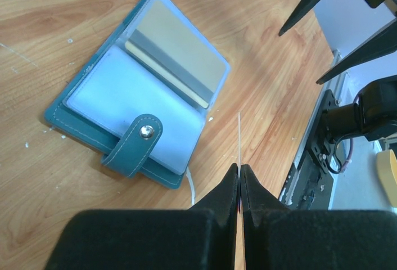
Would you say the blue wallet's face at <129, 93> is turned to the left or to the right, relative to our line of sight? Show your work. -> Normal (right, down, forward): [0.58, -0.10, -0.81]
Result: To the right
